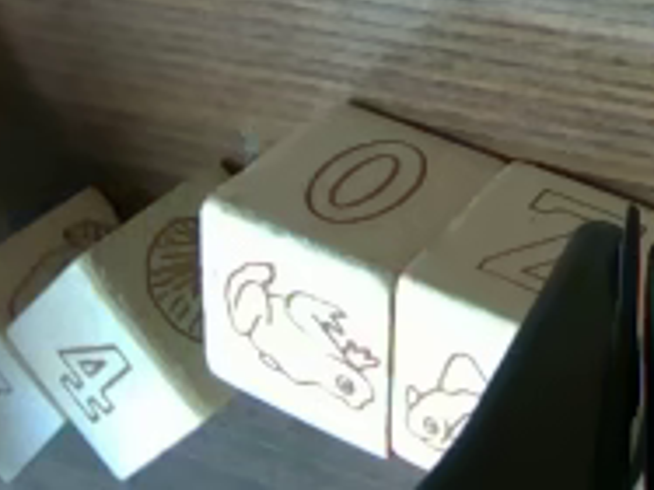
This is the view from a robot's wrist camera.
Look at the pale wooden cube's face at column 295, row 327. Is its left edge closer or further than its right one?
Further

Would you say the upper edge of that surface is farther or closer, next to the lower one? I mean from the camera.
Closer

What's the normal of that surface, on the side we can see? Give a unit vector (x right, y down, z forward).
[-0.59, 0.50, -0.64]

